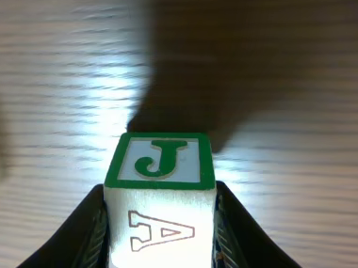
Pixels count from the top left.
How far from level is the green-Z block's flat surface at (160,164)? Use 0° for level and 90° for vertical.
84°
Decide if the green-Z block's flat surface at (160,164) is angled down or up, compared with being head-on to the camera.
up
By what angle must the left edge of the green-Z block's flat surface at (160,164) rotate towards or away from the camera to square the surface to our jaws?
turn it 1° towards the camera
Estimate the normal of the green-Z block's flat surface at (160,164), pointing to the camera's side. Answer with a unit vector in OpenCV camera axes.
(0.02, -0.80, -0.60)
